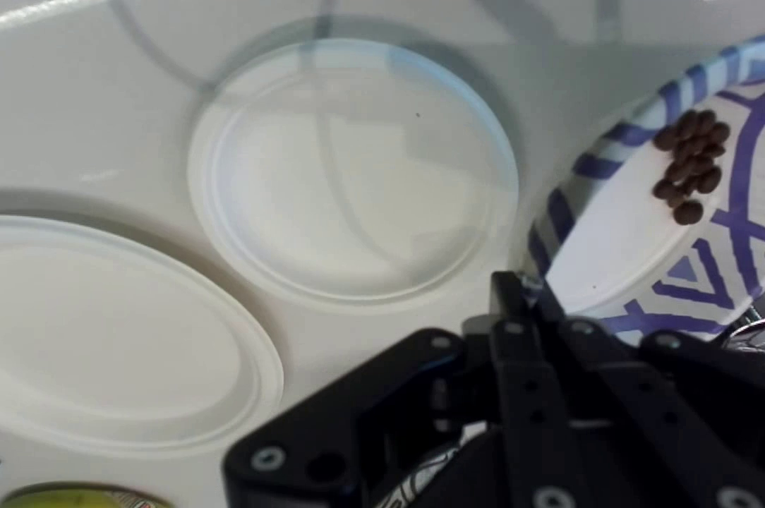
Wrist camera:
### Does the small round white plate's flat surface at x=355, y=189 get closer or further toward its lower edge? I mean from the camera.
further

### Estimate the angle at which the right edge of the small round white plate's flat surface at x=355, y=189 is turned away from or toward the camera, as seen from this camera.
5 degrees toward

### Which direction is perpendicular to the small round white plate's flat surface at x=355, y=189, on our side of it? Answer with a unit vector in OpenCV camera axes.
[-0.03, 0.65, -0.76]

